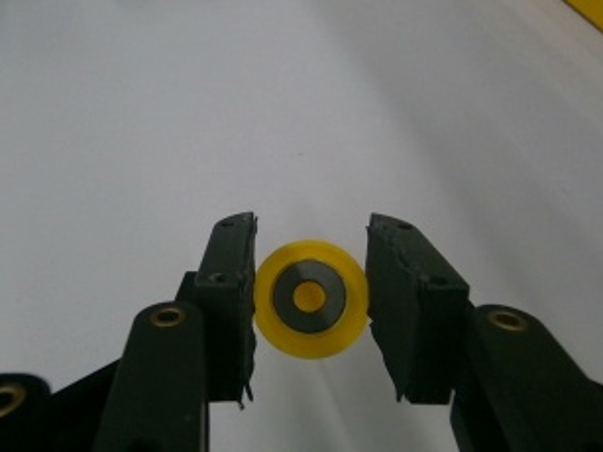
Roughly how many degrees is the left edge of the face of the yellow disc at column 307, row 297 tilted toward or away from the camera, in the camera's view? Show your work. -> Normal (right, down, forward): [-0.08, -0.27, -0.96]
Result: Away by 4°
